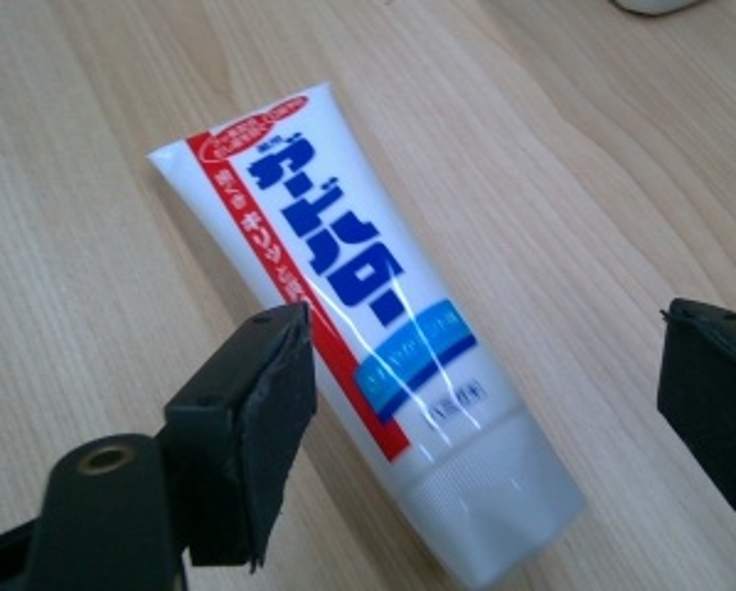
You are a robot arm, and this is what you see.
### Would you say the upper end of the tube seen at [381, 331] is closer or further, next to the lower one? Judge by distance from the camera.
further

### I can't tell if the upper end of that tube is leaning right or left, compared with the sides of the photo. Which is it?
left

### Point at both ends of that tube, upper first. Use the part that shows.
[240, 102] and [524, 560]

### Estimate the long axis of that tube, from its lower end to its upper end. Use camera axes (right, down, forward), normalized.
x=-0.47, y=-0.76, z=0.45

